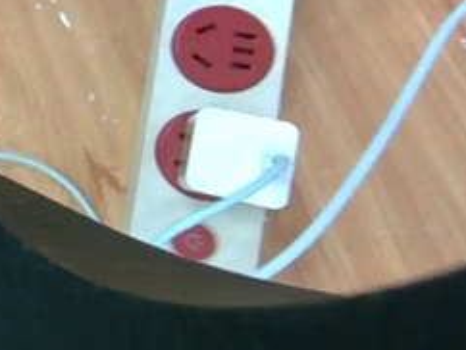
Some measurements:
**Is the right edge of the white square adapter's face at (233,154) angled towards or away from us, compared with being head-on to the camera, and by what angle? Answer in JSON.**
{"direction": "away", "degrees": 8}

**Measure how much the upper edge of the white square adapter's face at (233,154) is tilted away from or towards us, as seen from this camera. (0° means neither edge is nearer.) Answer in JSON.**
{"direction": "away", "degrees": 2}

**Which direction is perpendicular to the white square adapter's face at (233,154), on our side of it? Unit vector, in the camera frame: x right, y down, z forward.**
[0.13, -0.02, -0.99]

